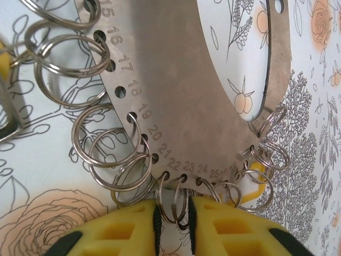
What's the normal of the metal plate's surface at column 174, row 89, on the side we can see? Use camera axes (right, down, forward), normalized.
x=0.52, y=0.06, z=-0.85

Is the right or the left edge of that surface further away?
the right edge

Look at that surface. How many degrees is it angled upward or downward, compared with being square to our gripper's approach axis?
upward by 21°

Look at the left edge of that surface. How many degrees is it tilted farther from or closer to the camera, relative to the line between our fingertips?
closer to the camera by 32°

